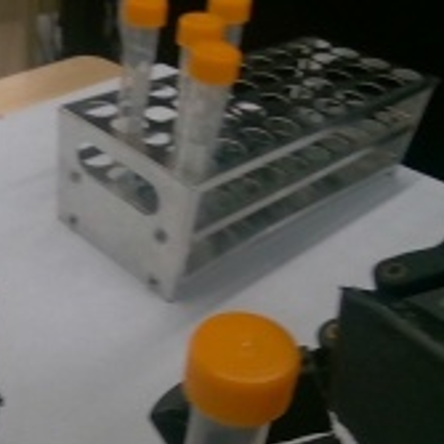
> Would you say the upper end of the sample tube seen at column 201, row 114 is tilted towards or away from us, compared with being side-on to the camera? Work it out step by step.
Ends: upper column 216, row 42; lower column 187, row 181
Axis, lower to upper (right, down, forward): [0.20, -0.73, -0.66]
Result: towards
